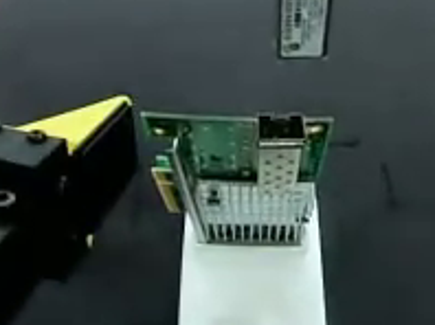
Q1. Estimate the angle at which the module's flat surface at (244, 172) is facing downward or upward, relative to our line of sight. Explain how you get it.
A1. Normal (right, down, forward): [-0.09, 0.86, -0.50]
Result: 61° down

